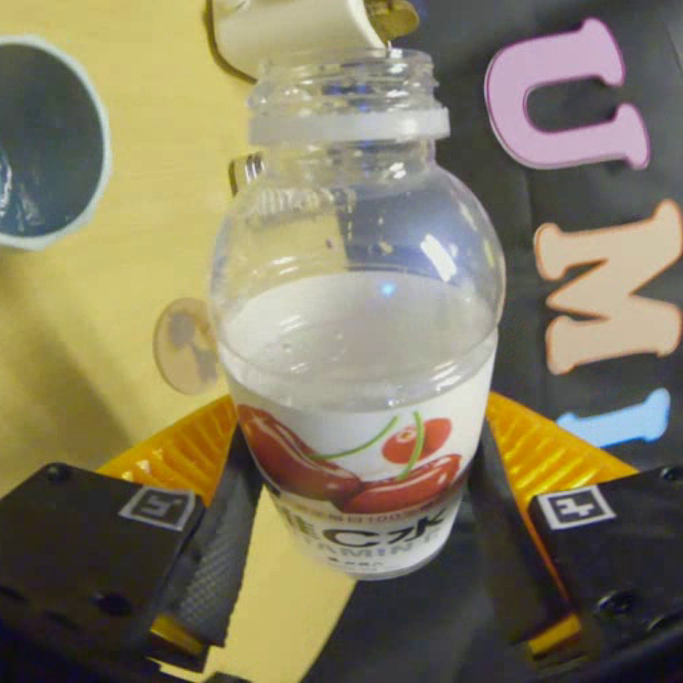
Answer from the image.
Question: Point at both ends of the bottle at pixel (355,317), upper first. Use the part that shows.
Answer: (342,49) and (377,578)

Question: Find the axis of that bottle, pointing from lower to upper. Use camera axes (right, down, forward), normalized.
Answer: x=-0.06, y=-0.94, z=-0.33

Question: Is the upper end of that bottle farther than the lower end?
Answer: No

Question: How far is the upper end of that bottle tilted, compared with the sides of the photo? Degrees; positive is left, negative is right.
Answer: 4

